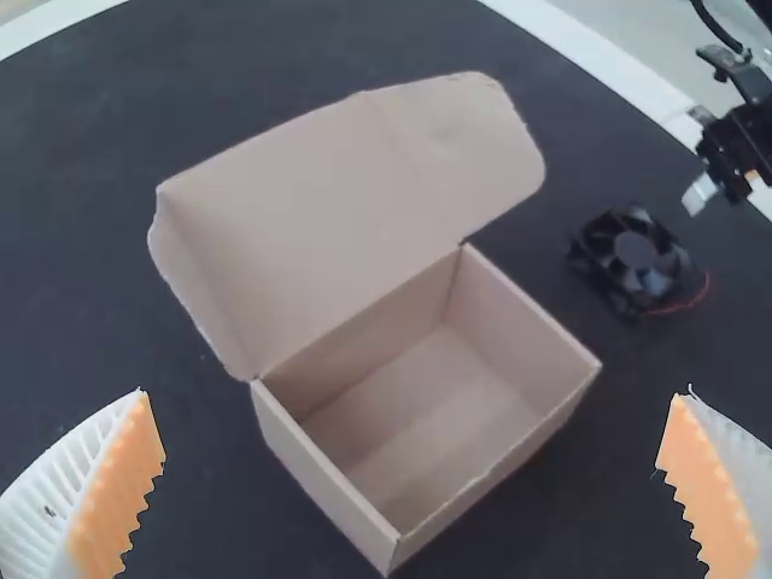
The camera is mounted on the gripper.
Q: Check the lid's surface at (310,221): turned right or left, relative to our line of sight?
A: right
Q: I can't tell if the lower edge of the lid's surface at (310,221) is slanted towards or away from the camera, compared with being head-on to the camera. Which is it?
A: towards the camera
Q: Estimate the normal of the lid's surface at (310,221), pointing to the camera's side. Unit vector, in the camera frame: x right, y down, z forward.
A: [0.42, -0.18, -0.89]
